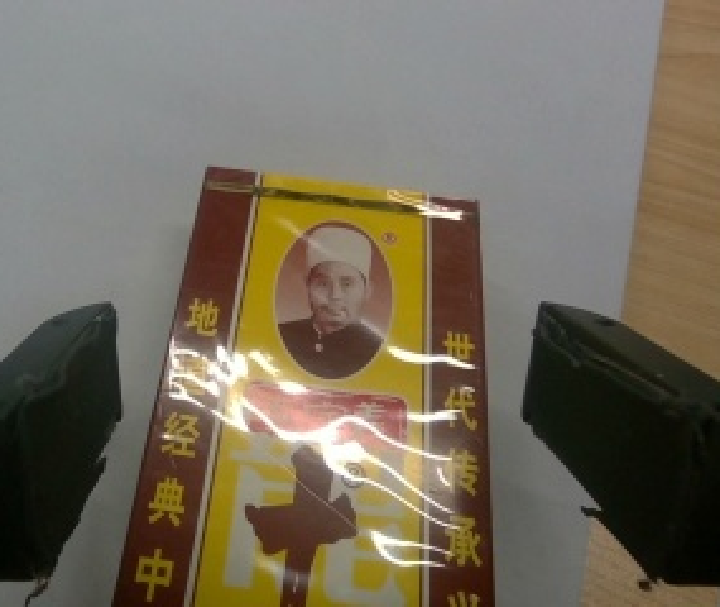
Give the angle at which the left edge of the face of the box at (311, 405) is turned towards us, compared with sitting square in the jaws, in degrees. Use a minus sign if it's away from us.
1
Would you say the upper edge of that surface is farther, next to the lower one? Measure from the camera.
Yes
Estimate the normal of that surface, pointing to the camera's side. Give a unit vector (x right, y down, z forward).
x=0.17, y=-0.43, z=-0.89
